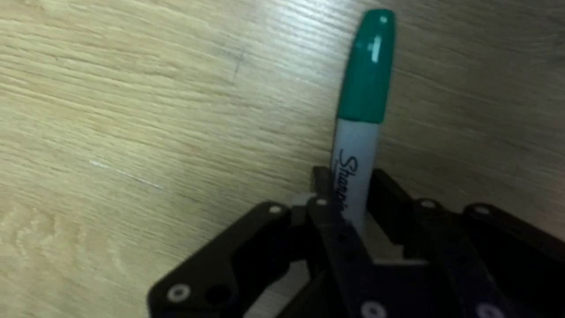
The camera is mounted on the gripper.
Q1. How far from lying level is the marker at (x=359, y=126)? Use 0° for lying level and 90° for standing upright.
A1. 4 deg.

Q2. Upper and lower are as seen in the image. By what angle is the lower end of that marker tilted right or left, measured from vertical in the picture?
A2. 8 deg left.

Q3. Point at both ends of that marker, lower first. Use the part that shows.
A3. (x=343, y=233) and (x=376, y=9)

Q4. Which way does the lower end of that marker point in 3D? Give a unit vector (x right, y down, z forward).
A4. x=-0.12, y=0.99, z=0.11

